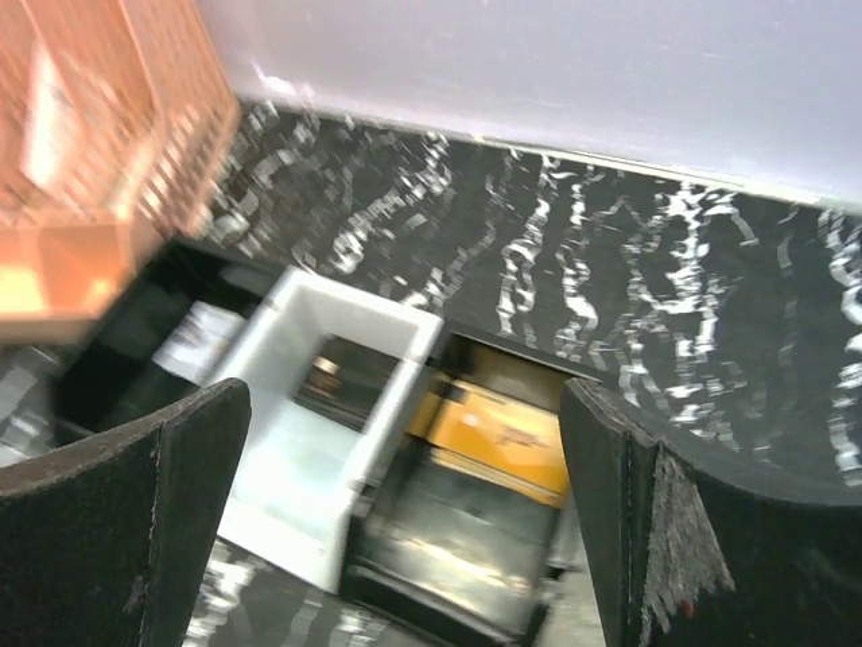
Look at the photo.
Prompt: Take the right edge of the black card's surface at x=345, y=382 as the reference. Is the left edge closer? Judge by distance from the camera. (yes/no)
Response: No.

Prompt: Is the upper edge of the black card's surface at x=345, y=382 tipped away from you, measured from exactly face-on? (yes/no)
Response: Yes.

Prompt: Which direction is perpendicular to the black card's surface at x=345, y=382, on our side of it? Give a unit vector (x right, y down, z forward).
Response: [-0.10, -0.47, -0.88]

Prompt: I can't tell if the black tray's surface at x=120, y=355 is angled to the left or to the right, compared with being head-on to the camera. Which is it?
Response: Right.

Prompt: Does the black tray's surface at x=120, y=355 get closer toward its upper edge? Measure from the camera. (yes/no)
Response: Yes.

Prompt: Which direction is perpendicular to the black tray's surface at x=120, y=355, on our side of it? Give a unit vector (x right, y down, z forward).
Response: [0.90, 0.29, -0.33]

